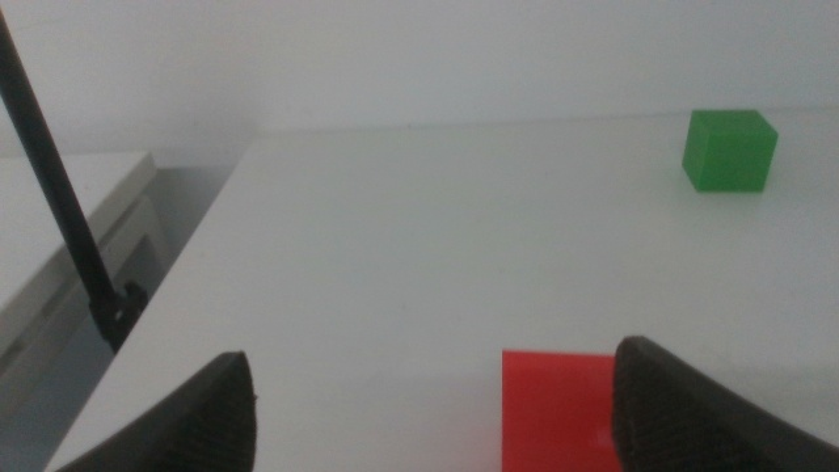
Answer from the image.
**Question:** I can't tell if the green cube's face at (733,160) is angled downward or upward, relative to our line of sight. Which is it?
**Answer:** Down.

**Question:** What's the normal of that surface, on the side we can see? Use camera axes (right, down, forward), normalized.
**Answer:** [-0.19, 0.53, -0.83]

